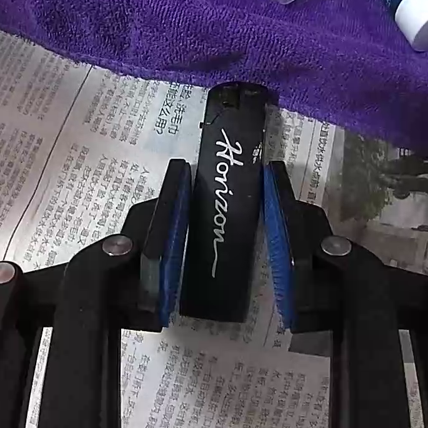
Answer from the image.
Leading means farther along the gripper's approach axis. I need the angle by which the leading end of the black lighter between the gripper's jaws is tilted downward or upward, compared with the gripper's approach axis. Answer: upward by 48°
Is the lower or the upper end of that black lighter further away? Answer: the upper end
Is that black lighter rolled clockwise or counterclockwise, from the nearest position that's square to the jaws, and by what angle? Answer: clockwise by 9°
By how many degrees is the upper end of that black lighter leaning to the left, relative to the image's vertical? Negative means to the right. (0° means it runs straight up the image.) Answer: -7
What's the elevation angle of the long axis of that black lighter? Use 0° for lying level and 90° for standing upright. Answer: 5°
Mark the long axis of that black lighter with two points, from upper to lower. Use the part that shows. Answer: (240, 82) and (210, 320)
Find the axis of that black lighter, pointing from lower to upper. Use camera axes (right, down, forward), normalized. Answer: (0.13, -0.99, 0.11)
